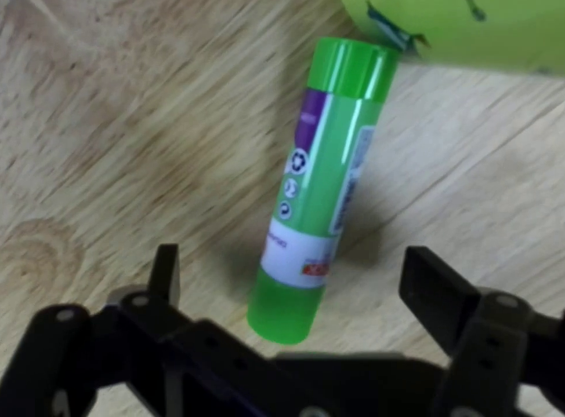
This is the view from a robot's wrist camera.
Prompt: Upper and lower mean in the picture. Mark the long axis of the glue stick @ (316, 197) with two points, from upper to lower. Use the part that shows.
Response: (362, 42) and (273, 341)

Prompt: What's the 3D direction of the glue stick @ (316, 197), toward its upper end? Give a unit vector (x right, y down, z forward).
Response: x=0.24, y=-0.91, z=-0.33

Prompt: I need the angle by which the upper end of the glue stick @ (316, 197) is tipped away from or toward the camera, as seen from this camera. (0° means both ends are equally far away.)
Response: Toward by 19 degrees

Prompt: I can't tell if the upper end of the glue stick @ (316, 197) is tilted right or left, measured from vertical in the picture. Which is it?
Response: Right

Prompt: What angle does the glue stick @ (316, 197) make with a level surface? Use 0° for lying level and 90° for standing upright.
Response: 1 degree

